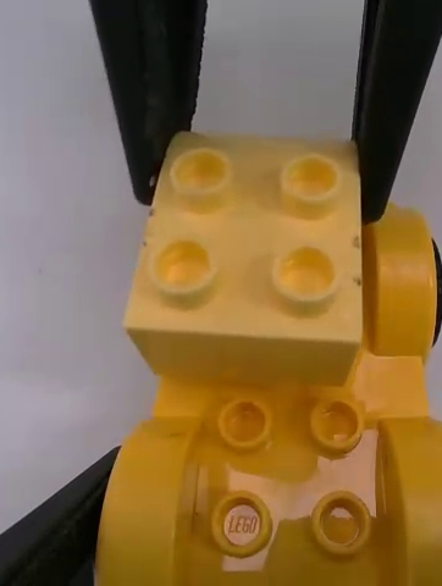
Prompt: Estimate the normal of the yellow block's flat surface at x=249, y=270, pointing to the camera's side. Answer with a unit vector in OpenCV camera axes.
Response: [-0.14, -0.44, -0.89]

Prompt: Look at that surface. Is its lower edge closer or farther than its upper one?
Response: Closer

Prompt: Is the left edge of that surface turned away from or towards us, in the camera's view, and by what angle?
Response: Away by 6 degrees

